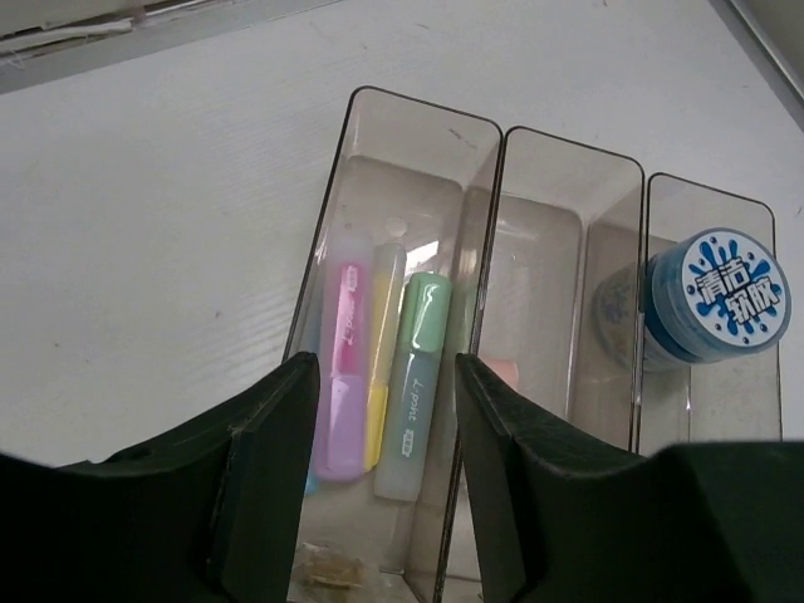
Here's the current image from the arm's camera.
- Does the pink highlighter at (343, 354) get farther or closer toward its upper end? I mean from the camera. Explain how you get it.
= Ends: upper (348, 233); lower (338, 480)
Axis, lower to upper (right, down, forward): (0.00, -0.95, 0.32)
Result: Farther
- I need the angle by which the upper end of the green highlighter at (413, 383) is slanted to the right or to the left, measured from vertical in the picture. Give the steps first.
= Ends: upper (430, 273); lower (395, 499)
Result: 9 degrees right
